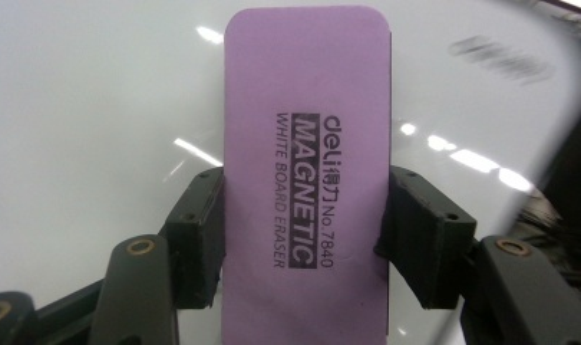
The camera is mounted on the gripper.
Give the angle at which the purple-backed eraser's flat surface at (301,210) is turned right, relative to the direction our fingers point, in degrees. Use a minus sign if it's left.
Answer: -5
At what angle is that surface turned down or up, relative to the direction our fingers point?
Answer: 12 deg up
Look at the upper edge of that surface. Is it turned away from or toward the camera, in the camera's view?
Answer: toward the camera
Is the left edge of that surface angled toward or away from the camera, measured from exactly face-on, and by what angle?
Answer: 0 deg
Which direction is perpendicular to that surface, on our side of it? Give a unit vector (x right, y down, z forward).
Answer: x=-0.03, y=0.10, z=-0.99
